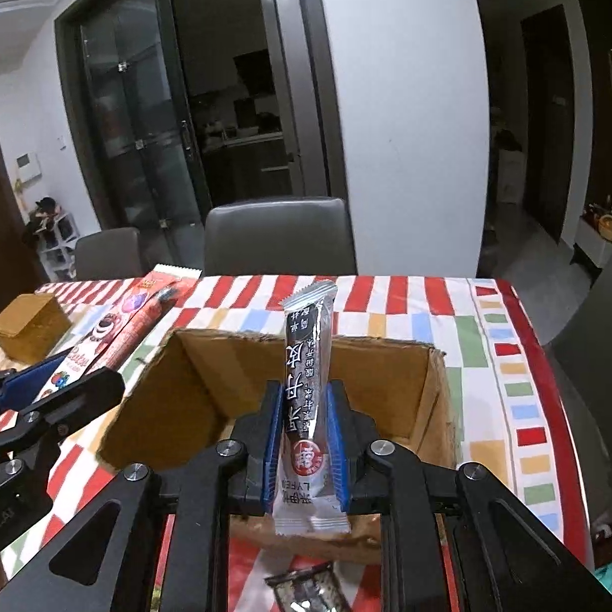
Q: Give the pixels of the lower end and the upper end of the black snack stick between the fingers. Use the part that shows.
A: <306, 534> and <307, 280>
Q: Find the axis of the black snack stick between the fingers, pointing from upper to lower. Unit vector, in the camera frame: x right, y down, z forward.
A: (0.00, 0.89, -0.46)
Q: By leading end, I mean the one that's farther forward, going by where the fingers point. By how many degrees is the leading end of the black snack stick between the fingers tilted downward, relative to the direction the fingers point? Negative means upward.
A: -48
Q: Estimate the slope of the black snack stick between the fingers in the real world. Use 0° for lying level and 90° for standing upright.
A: 25 deg.
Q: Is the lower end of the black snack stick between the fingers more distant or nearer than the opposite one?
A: Nearer.
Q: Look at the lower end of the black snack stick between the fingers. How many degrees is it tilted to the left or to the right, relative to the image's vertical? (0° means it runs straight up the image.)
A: 0 deg.
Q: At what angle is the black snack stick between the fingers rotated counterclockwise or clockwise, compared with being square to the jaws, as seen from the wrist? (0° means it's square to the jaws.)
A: Clockwise by 1 deg.
